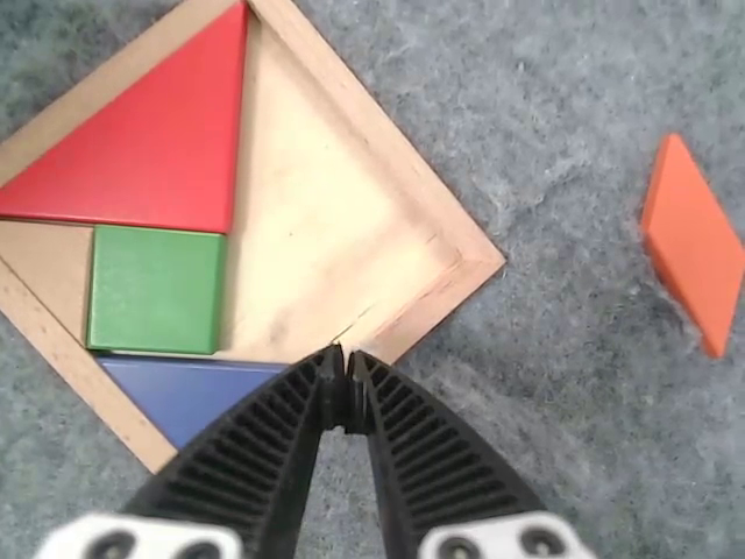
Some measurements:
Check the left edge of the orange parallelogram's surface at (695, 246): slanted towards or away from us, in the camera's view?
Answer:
Towards us.
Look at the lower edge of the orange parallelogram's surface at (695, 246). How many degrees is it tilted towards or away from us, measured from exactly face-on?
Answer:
Towards us by 4 deg.
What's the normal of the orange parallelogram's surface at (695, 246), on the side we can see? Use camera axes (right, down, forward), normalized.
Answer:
(0.10, -0.01, -0.99)
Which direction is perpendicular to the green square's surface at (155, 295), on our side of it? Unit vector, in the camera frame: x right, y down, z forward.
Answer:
(0.11, -0.01, -0.99)
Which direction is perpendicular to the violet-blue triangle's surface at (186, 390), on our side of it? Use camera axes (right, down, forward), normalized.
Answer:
(0.11, -0.02, -0.99)
